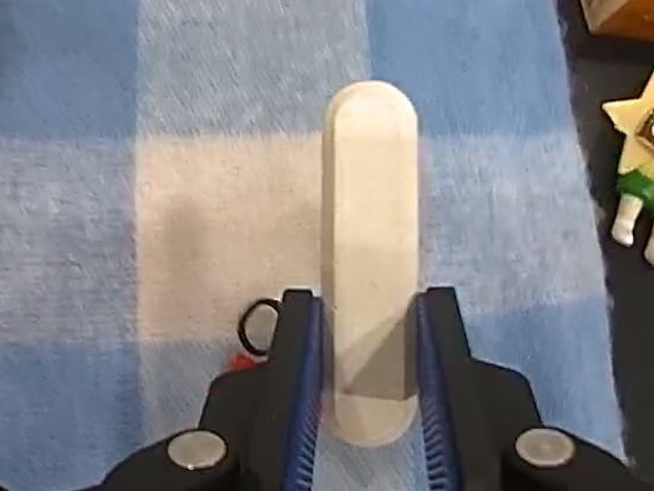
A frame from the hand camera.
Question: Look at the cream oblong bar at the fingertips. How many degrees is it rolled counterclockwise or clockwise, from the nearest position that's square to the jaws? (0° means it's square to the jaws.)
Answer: 1 deg counterclockwise

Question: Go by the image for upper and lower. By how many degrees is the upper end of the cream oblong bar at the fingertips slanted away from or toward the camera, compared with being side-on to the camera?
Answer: 13 deg toward the camera

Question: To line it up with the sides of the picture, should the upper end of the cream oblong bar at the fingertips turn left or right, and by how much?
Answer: Turn it 1 deg right

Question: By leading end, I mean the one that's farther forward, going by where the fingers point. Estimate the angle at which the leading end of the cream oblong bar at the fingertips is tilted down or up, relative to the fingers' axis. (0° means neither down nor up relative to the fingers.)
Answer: 75 deg up

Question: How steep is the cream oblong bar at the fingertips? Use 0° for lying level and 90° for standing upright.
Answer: 22 deg

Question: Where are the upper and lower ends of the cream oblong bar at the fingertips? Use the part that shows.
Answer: <368, 81> and <373, 448>

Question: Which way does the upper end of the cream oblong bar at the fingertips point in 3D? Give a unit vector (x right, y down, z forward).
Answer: [-0.02, -0.98, -0.18]

